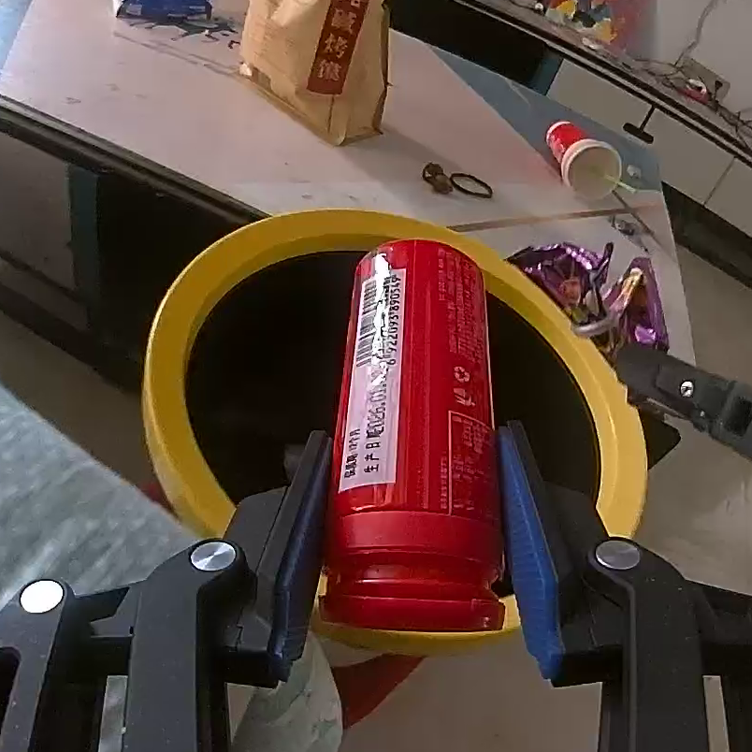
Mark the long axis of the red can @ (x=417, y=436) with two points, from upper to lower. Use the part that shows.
(x=422, y=240) and (x=411, y=630)
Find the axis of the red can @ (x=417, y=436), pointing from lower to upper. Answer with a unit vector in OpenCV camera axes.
[0.07, -0.80, 0.60]
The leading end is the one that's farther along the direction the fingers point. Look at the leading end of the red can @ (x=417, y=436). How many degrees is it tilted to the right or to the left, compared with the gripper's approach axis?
2° to the right.
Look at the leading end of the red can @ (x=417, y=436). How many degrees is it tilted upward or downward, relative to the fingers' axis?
32° upward.
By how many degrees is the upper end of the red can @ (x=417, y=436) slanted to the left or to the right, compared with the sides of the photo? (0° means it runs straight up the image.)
2° to the right.
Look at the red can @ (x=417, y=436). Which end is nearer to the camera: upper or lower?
The lower end.
